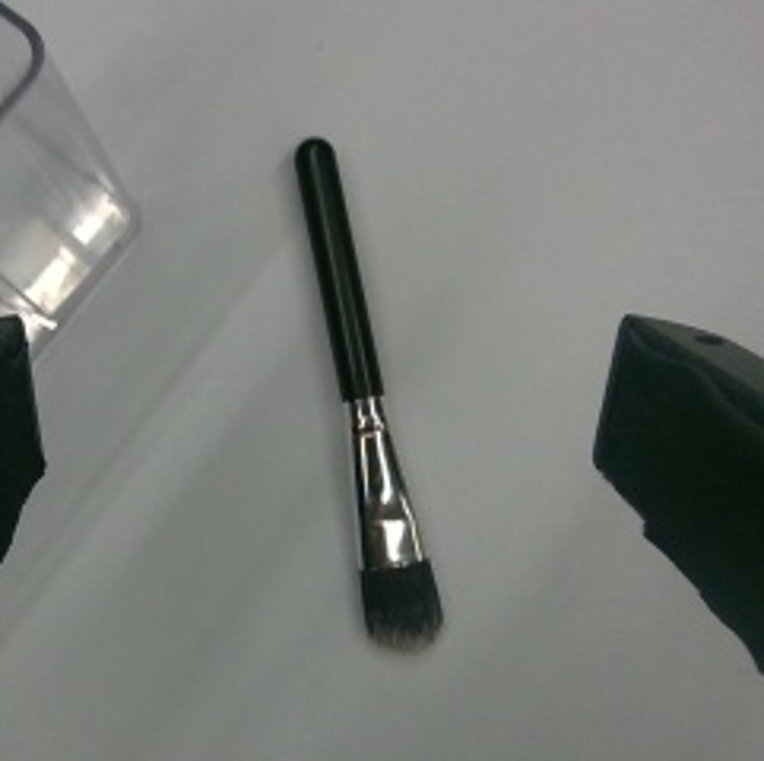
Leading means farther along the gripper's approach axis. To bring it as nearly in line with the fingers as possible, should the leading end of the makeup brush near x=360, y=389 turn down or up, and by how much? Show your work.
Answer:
Ends: upper x=309, y=138; lower x=412, y=647
Axis, lower to upper (right, down, forward): (-0.20, -0.98, -0.02)
Fingers: (-0.15, -0.30, 0.94)
Result: turn it down by 72 degrees
